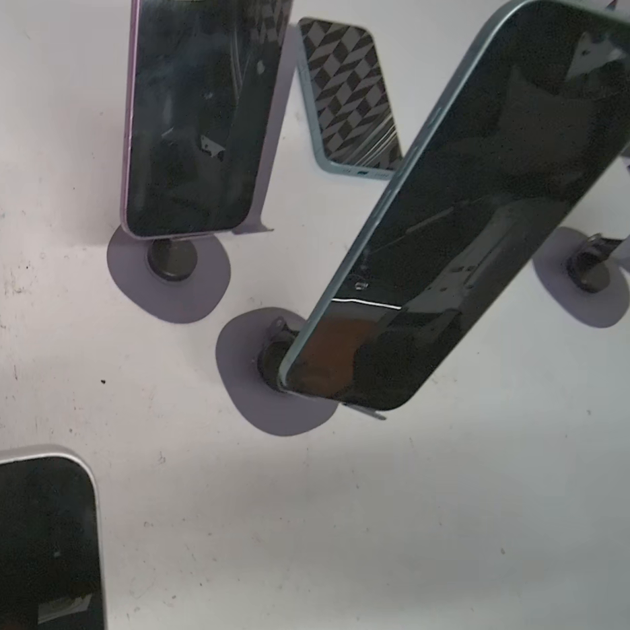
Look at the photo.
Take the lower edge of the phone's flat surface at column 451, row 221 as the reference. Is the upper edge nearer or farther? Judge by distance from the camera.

Nearer.

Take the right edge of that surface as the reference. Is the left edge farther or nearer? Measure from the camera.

Nearer.

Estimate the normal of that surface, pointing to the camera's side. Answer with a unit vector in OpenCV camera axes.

[0.31, 0.48, -0.82]

